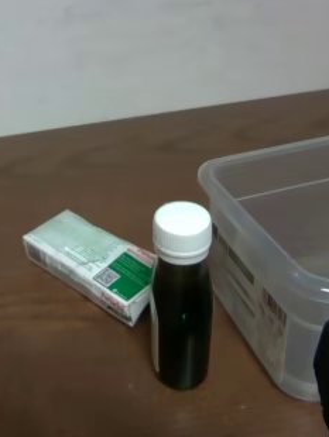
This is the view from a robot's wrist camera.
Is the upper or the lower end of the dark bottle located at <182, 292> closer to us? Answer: Upper
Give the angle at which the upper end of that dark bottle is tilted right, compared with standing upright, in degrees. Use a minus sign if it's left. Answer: 1
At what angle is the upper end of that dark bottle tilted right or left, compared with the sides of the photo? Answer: Right by 2 degrees
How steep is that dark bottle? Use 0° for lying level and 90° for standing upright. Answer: 83 degrees
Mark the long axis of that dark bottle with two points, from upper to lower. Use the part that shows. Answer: <184, 202> and <179, 389>
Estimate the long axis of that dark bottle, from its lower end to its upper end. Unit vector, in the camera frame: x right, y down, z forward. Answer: (0.01, -0.88, -0.48)
